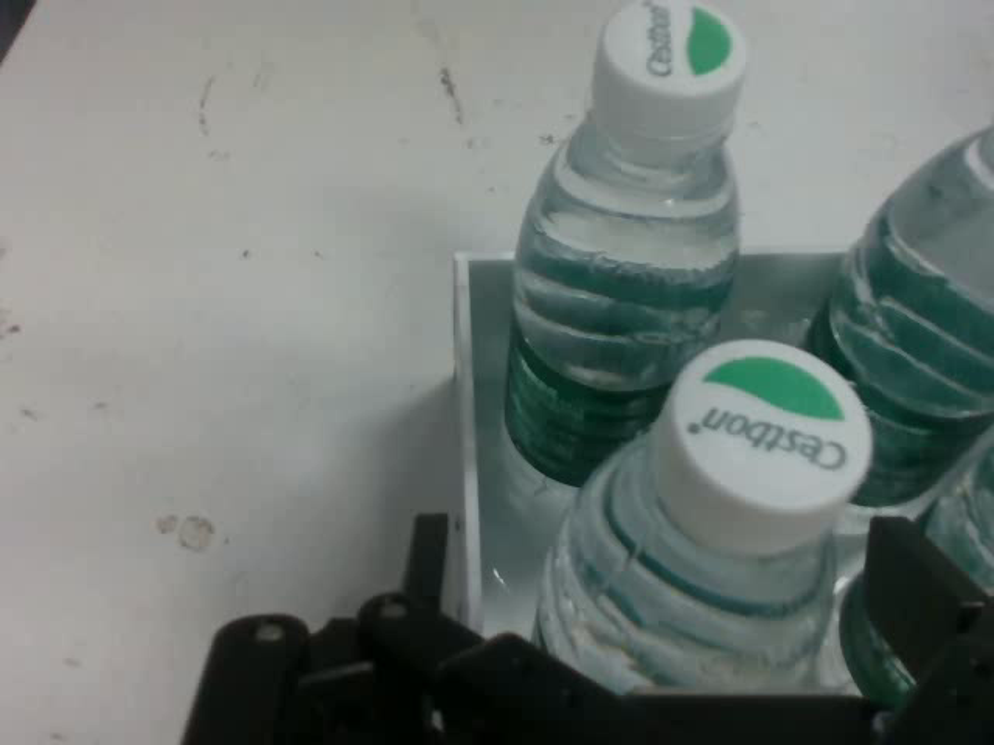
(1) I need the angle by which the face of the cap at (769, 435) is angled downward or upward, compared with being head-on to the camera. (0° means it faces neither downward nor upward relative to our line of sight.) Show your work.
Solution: Normal (right, down, forward): [-0.02, -0.53, -0.85]
Result: up by 29 degrees
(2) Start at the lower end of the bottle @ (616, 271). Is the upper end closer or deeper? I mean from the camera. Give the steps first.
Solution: Ends: upper (706, 6); lower (534, 512)
Axis, lower to upper (right, down, forward): [0.16, -0.67, -0.73]
Result: closer
